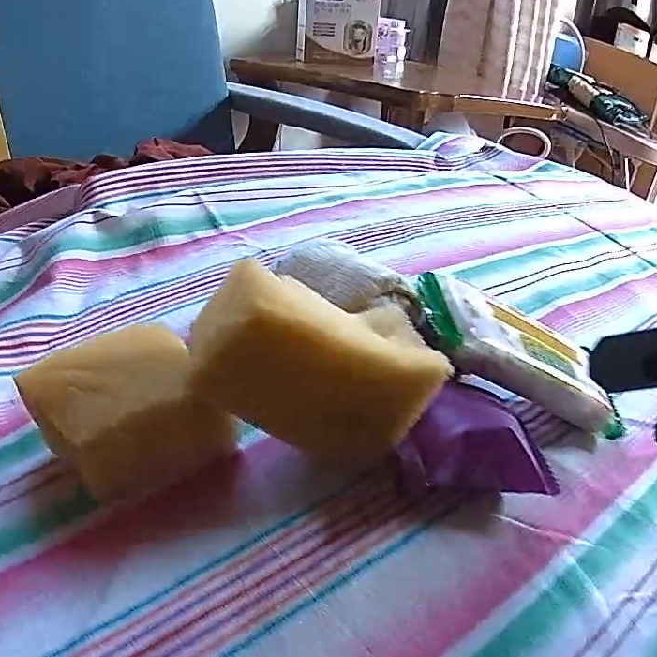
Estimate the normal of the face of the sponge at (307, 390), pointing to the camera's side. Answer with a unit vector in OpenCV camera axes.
x=0.00, y=0.51, z=-0.86
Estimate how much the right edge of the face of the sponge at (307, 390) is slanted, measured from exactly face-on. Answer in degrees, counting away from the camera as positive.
-2
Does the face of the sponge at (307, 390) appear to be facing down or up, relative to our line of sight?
Down
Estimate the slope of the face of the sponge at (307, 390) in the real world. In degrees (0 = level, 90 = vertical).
88 degrees
